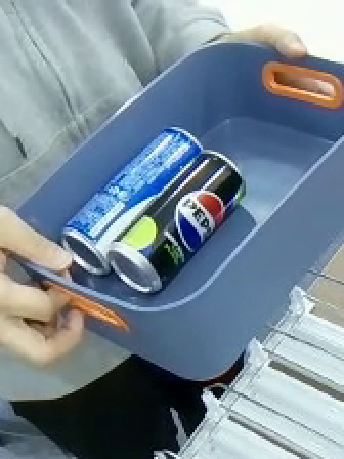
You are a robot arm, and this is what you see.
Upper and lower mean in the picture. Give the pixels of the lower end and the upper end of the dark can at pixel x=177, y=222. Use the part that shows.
x=124, y=281 and x=232, y=164
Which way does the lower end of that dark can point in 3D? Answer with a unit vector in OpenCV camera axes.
x=-0.59, y=0.66, z=-0.47
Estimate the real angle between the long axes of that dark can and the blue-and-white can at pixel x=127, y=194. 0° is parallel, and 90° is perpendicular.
5 degrees
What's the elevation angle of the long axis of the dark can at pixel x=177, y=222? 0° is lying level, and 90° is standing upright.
2 degrees
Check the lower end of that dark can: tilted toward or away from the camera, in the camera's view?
toward
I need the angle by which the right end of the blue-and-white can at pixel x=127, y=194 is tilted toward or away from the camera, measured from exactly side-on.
away by 23 degrees
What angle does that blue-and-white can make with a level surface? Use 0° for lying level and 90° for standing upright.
1 degree
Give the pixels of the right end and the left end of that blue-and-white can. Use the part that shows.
x=190, y=134 and x=68, y=255
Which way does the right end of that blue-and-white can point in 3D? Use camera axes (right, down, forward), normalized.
x=0.63, y=-0.67, z=0.40
